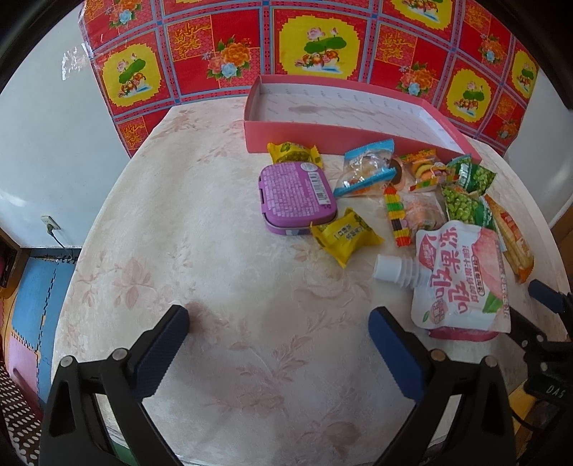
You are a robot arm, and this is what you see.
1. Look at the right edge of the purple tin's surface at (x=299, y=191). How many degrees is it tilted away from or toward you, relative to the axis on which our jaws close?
Toward by 1°
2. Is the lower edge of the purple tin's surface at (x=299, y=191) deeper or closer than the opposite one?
Closer
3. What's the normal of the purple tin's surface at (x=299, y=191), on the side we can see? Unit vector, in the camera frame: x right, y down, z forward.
(0.04, -0.55, -0.83)
